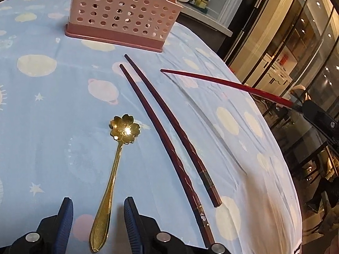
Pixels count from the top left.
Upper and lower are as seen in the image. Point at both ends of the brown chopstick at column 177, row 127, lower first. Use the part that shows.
column 218, row 206 and column 125, row 54
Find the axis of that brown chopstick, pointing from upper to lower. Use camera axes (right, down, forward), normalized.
(0.48, 0.78, -0.40)
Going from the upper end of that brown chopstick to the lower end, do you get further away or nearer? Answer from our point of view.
nearer
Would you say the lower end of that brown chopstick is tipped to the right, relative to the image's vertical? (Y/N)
Y
